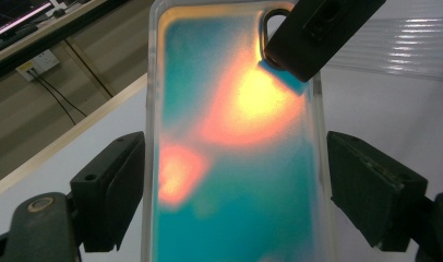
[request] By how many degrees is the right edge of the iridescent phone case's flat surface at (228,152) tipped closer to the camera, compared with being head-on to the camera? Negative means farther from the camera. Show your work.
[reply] Normal (right, down, forward): (0.03, -0.20, -0.98)
Result: -3
